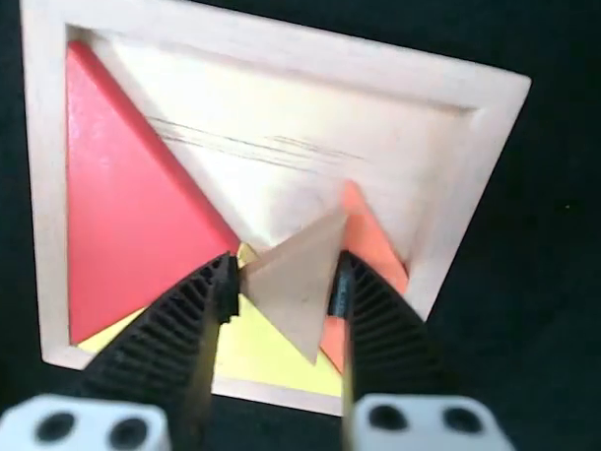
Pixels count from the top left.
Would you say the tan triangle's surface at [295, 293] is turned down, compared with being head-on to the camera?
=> yes
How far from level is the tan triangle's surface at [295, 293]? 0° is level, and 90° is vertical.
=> 2 degrees
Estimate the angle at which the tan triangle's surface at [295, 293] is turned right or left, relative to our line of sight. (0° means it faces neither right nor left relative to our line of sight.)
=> left by 1 degree
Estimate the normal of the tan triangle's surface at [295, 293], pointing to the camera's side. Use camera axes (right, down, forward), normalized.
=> x=0.00, y=0.45, z=-0.89
